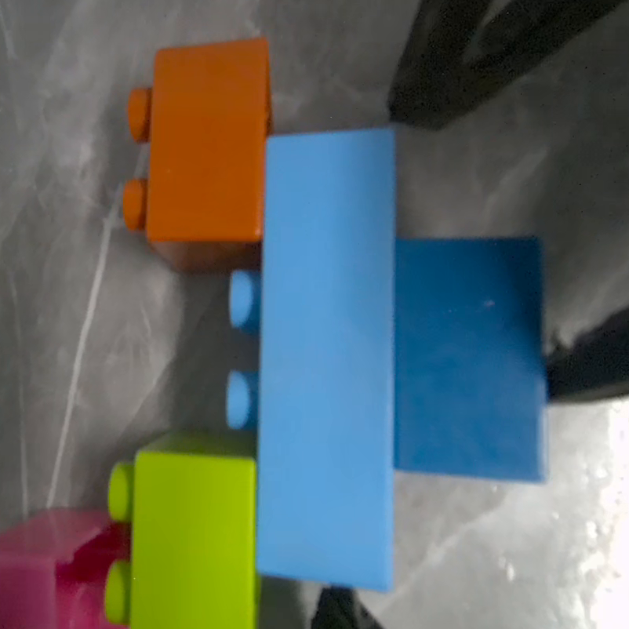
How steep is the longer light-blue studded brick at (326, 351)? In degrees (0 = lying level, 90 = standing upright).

2°

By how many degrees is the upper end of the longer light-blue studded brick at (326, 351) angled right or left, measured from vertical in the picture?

Left by 2°

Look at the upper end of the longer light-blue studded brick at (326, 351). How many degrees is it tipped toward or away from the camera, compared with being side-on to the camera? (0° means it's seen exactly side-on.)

Away by 4°

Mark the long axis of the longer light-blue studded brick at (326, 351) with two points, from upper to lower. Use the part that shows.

(317, 131) and (334, 584)

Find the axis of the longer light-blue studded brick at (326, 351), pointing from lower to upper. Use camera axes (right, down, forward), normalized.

[-0.04, -0.99, 0.12]

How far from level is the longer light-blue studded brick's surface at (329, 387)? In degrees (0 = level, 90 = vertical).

1°

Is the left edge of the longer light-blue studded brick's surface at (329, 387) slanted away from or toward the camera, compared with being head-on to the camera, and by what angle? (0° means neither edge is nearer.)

Toward by 2°

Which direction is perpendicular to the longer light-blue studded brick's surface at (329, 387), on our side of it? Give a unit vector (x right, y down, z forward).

[0.01, -0.12, -0.99]

